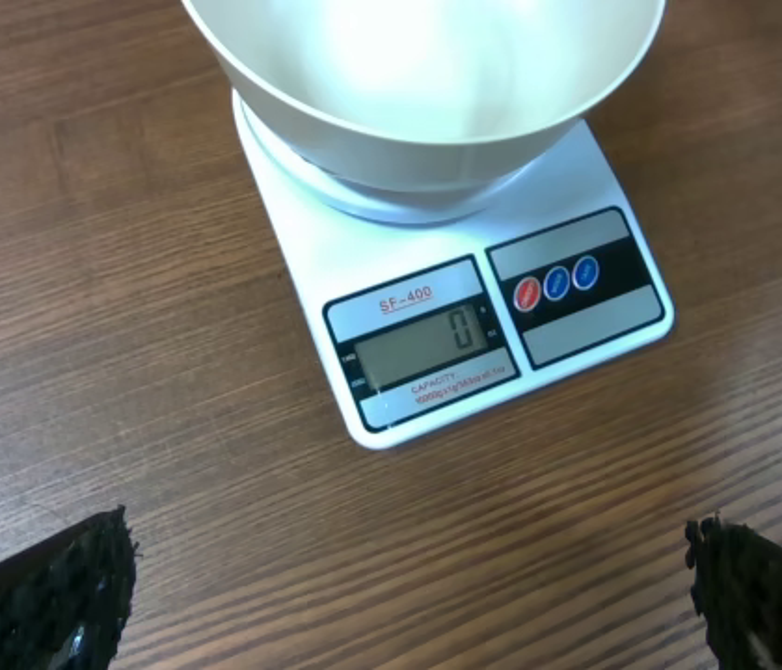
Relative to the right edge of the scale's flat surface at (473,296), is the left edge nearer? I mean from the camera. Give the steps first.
Normal (right, down, forward): [0.09, -0.18, -0.98]
Result: yes
